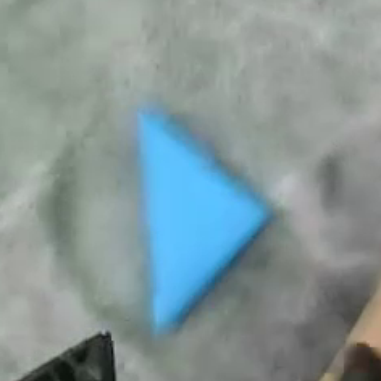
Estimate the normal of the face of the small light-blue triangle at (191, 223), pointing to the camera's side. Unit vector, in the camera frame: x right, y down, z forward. x=-0.05, y=-0.02, z=-1.00
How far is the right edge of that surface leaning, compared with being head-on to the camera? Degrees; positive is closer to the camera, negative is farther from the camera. 3
